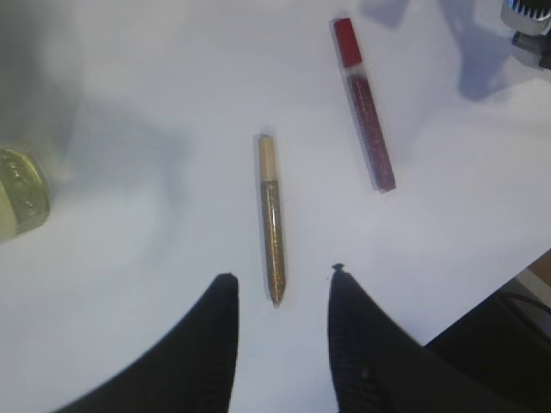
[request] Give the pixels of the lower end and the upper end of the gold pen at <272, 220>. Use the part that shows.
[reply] <279, 307> and <265, 135>
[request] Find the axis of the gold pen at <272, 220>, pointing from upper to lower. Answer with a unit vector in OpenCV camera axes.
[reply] [0.08, 0.98, 0.17]
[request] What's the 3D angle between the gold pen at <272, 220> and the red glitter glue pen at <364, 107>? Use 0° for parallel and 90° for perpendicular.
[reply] 13 degrees
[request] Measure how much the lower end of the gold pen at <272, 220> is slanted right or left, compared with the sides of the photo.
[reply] right by 5 degrees
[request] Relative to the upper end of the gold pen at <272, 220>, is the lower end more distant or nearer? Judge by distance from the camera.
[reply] more distant
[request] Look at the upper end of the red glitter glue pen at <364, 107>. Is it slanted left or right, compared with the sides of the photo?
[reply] left
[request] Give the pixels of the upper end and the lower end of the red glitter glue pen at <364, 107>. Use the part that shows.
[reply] <340, 19> and <387, 191>
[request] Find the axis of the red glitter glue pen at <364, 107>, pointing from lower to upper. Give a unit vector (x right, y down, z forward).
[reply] [-0.29, -0.94, -0.15]
